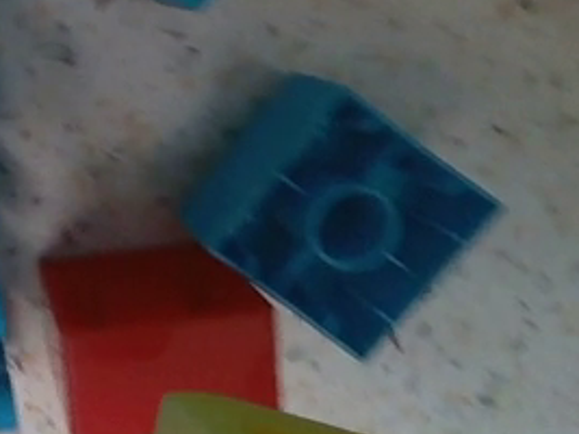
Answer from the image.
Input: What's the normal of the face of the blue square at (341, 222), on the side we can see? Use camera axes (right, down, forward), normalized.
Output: (0.36, 0.26, -0.90)
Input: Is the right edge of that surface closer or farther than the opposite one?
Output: Farther.
